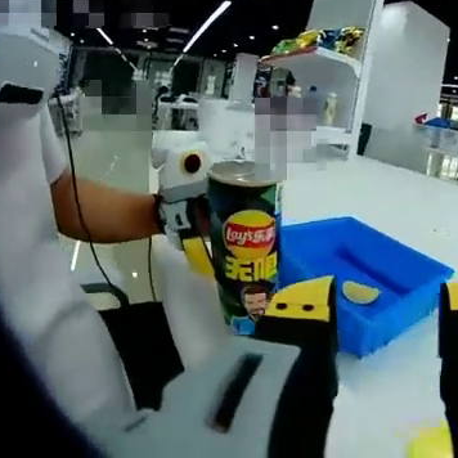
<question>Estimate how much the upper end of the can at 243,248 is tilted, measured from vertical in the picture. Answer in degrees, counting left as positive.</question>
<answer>2</answer>
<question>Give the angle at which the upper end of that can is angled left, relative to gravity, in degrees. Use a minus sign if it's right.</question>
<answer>-2</answer>
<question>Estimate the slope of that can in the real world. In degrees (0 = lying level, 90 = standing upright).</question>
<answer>88 degrees</answer>
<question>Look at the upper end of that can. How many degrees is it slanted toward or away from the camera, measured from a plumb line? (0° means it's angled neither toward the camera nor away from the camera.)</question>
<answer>away by 1 degree</answer>
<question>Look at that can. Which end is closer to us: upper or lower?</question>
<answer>upper</answer>
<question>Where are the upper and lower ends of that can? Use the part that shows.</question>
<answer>246,161 and 250,334</answer>
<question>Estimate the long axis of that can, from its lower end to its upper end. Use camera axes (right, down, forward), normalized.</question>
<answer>x=0.02, y=-0.90, z=-0.44</answer>
